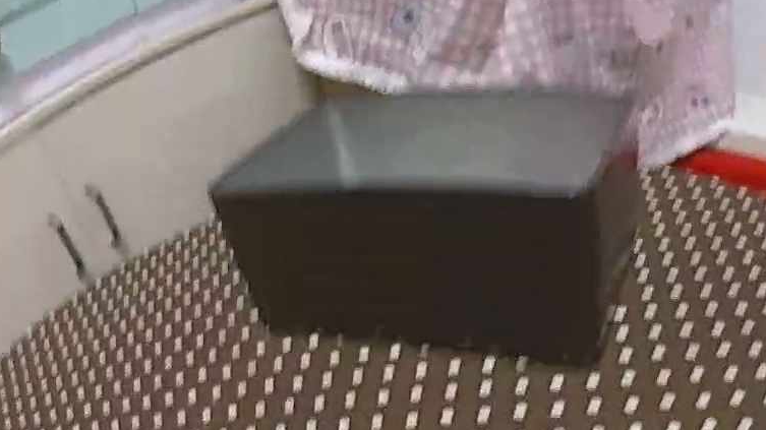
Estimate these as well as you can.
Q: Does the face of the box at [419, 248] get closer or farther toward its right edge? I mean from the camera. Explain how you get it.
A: Normal (right, down, forward): x=-0.43, y=0.51, z=-0.75
Result: closer
